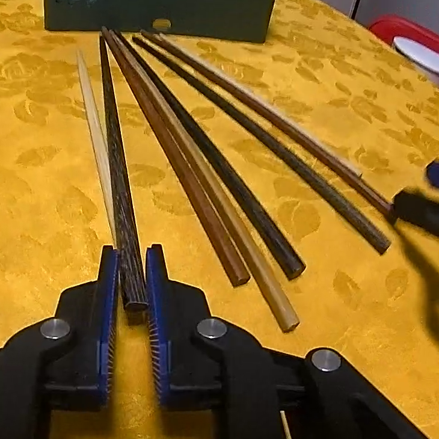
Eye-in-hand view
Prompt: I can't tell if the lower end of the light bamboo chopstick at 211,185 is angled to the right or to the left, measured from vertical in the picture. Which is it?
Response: to the right

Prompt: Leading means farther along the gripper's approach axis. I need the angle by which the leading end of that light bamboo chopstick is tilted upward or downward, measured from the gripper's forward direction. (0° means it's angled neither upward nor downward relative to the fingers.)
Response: 29 degrees upward

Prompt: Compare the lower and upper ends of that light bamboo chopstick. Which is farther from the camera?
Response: the upper end

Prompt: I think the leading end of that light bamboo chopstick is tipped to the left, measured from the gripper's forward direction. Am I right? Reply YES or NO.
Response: YES

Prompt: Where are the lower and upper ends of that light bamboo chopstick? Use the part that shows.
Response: 292,329 and 121,45

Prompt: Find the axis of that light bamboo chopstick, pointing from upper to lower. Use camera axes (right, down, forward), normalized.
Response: x=0.43, y=0.75, z=-0.49

